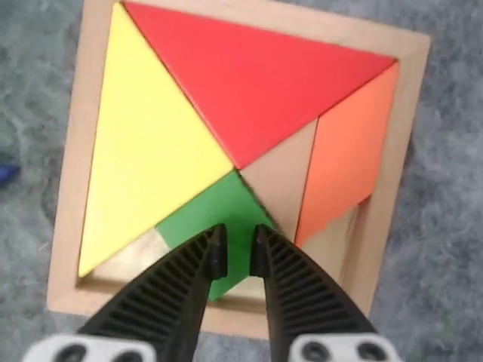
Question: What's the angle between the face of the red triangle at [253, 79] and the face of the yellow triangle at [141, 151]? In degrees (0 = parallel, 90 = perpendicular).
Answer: 0 degrees

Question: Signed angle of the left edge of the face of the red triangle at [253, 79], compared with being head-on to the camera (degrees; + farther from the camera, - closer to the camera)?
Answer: -4

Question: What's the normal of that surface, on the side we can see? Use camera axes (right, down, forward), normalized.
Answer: x=0.04, y=0.10, z=-0.99

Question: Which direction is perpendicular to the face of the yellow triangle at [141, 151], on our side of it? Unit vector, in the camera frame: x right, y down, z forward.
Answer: x=0.04, y=0.09, z=-1.00

